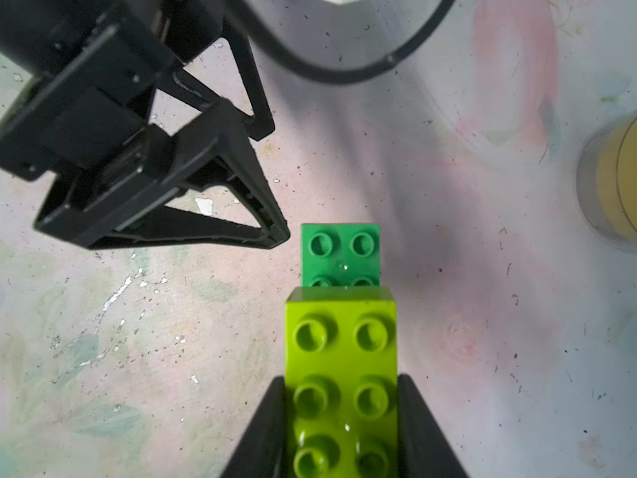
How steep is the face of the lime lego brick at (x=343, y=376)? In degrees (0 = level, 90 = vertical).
5 degrees
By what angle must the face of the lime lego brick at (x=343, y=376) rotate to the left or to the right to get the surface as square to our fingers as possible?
Turn it to the left by 1 degree
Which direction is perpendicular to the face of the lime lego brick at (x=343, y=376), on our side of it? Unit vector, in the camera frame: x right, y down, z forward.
[-0.04, 0.02, -1.00]
